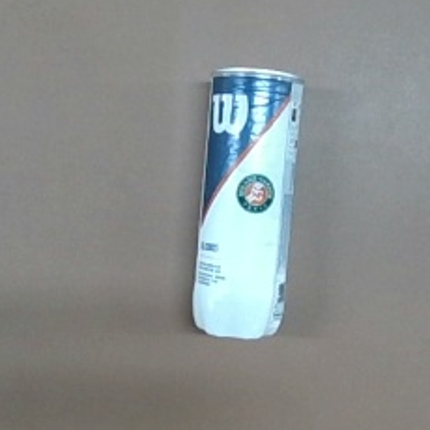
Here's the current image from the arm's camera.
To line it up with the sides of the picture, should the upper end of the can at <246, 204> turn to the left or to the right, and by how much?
Turn it 6° left

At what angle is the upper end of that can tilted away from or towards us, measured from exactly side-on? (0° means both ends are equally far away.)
3° towards

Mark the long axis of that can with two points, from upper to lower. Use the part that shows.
<259, 68> and <233, 337>

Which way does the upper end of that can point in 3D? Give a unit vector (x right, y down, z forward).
(0.09, -0.99, -0.06)

